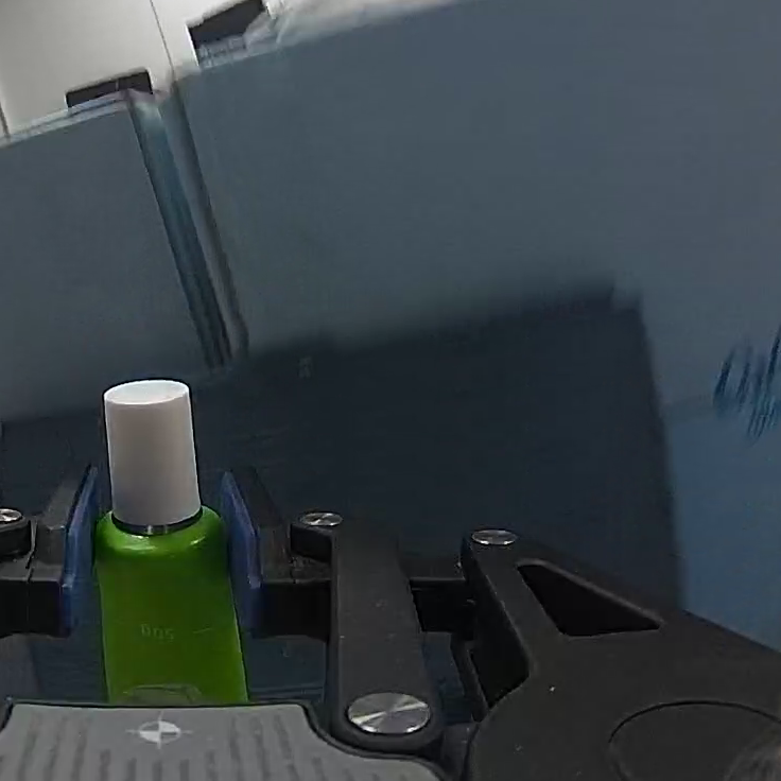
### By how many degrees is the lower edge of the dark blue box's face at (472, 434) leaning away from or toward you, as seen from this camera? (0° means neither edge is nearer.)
7 degrees away

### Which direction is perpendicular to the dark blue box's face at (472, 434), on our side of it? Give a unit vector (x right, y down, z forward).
(-0.10, 0.06, -0.99)

